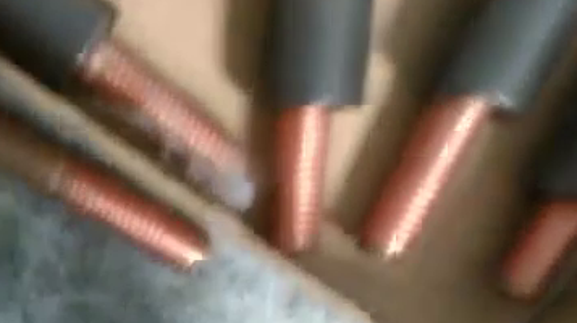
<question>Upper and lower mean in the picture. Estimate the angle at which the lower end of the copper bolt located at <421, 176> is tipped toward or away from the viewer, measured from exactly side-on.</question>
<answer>2 degrees toward.</answer>
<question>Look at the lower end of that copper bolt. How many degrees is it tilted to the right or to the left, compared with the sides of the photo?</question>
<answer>30 degrees left.</answer>
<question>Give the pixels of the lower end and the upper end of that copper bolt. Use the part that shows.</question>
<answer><376, 253> and <469, 93></answer>
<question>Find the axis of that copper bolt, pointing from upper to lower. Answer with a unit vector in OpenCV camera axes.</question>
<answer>[-0.44, 0.90, 0.01]</answer>
